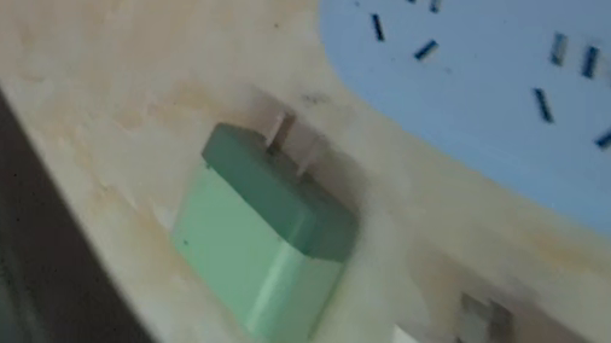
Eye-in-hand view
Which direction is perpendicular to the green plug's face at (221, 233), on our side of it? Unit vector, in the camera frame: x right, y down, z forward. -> [-0.56, -0.04, -0.83]
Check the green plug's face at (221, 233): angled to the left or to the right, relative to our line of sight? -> To the left.
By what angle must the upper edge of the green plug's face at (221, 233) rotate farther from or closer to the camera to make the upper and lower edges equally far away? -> Turn it 1° closer to the camera.
